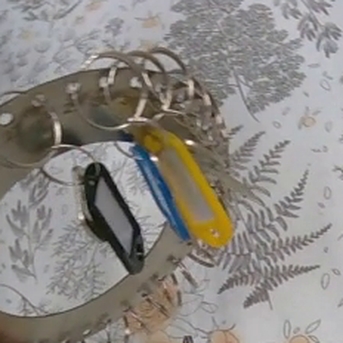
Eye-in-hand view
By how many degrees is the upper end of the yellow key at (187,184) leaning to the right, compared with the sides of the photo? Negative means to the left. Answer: -28
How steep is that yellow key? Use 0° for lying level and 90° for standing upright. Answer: 53 degrees
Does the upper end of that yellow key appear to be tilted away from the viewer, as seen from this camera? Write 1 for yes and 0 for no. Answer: 0
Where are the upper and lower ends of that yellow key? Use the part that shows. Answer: (152,119) and (221,247)
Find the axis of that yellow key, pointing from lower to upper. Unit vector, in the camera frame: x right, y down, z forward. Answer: (-0.48, -0.86, -0.19)
